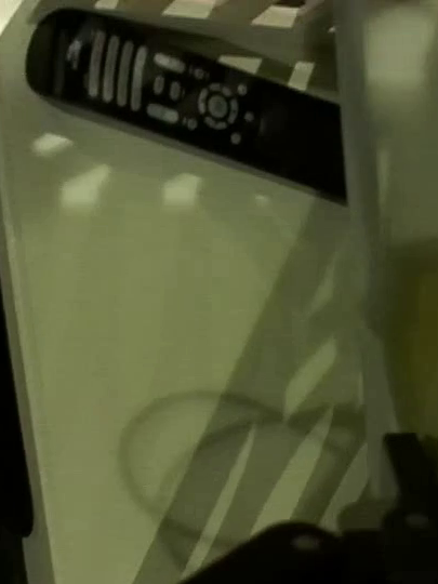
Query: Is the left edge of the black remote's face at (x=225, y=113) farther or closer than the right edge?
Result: closer
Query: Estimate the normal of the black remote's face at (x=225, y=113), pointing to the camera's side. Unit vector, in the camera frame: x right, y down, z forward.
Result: (0.41, 0.07, -0.91)
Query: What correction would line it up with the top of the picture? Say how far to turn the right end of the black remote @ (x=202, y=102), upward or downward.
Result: turn it upward by 21°
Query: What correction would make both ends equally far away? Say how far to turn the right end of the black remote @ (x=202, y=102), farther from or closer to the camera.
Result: turn it closer to the camera by 21°
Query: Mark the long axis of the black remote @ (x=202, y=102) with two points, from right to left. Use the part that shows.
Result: (x=358, y=162) and (x=31, y=36)
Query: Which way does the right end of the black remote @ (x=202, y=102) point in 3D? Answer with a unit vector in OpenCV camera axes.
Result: (0.88, 0.21, 0.42)
